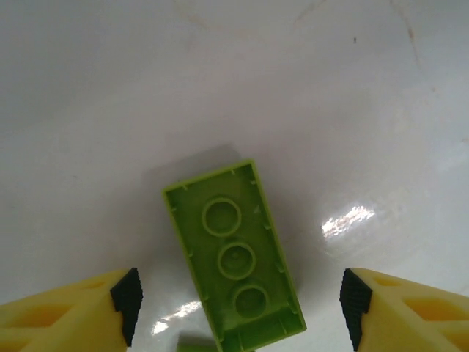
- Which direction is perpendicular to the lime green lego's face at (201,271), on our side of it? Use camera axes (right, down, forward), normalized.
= (0.13, 0.12, -0.98)
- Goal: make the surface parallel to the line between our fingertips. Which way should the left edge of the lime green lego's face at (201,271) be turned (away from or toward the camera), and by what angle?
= turn it 8 degrees away from the camera
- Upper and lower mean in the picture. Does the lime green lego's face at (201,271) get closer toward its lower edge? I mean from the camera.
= no
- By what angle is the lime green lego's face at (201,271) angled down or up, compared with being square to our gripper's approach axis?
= 19 degrees up
